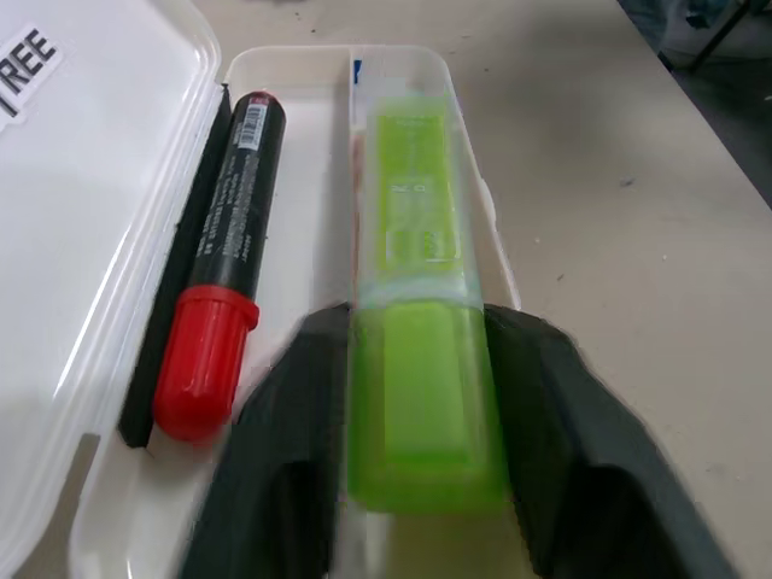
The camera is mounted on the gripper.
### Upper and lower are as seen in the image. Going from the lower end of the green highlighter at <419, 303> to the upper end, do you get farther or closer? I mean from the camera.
Farther.

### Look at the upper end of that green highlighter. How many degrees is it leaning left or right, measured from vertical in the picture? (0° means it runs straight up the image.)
5 degrees left.

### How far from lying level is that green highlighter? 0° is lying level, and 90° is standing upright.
3 degrees.

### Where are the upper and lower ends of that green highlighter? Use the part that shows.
<400, 97> and <439, 513>

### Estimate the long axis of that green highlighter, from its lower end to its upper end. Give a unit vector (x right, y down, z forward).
x=-0.02, y=-0.74, z=0.67

